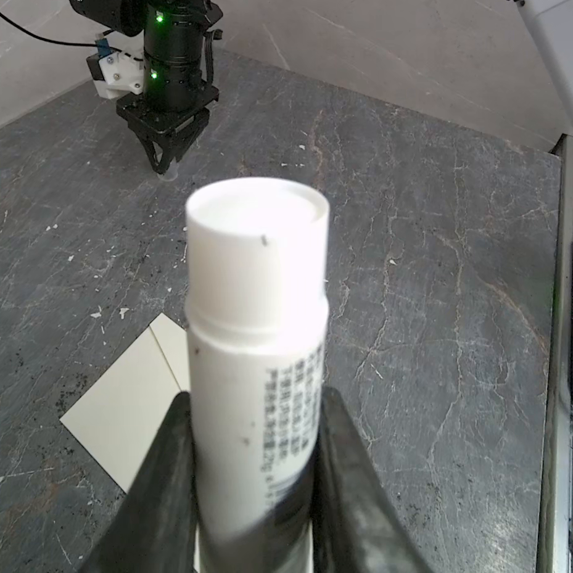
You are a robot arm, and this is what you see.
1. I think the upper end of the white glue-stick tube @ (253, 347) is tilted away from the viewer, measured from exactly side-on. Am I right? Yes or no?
No.
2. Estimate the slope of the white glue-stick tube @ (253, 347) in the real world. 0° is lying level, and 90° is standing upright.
66 degrees.
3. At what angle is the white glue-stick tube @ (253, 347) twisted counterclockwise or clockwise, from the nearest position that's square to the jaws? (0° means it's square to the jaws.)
0 degrees.
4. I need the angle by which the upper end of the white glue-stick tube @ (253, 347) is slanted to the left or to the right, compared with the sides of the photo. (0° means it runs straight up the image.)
0 degrees.
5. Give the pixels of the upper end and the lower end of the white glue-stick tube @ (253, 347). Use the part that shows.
(253, 177) and (254, 572)
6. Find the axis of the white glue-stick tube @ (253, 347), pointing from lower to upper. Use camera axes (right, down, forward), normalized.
[0.03, -0.86, -0.51]
